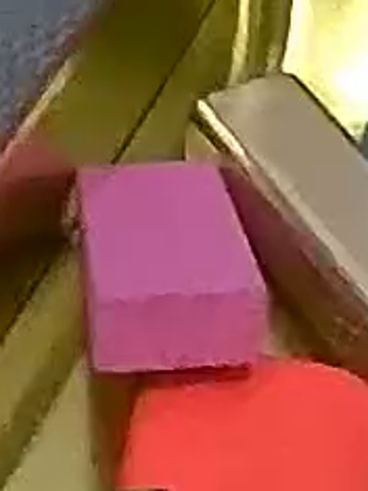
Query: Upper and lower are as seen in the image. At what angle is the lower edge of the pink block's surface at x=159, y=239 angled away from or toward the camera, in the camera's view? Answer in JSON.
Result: {"direction": "toward", "degrees": 60}
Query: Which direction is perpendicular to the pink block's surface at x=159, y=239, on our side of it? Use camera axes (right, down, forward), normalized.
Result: x=-0.01, y=-0.86, z=-0.51
